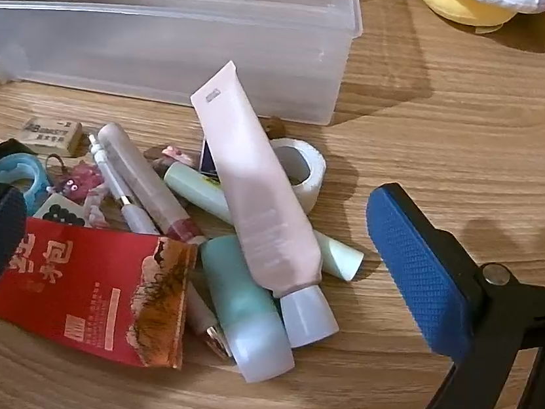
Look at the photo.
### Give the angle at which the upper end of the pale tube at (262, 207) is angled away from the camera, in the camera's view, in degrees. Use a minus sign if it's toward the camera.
18

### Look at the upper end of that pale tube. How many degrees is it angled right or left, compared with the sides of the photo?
Left by 22 deg.

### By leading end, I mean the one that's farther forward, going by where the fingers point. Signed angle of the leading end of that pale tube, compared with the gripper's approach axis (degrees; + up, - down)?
36

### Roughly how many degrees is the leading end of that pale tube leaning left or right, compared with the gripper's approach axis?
Left by 21 deg.

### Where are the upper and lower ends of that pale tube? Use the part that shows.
(207, 71) and (316, 341)

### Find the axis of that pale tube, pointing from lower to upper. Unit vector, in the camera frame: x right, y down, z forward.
(-0.37, -0.89, 0.27)

